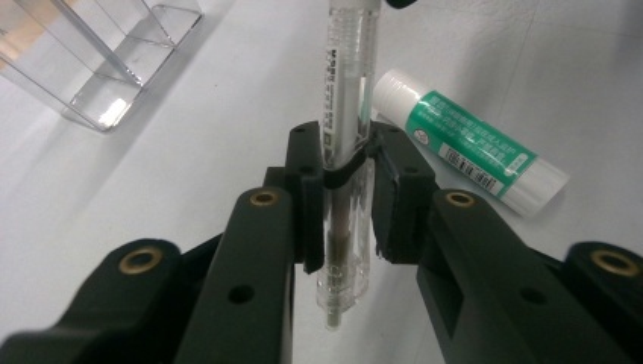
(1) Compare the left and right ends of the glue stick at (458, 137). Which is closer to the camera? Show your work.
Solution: Ends: right (548, 201); left (378, 81)
Axis, left to right (right, down, forward): [0.64, 0.64, -0.43]
Result: the right end
